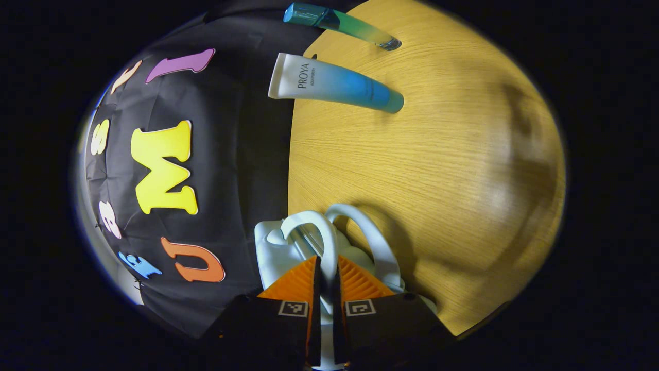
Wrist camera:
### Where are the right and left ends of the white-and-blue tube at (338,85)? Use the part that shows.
(402,104) and (270,78)

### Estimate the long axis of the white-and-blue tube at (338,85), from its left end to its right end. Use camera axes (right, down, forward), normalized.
(0.91, -0.07, 0.41)

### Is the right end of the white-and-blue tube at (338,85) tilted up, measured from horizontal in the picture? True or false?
False

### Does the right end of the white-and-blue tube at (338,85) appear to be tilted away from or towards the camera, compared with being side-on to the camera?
Away

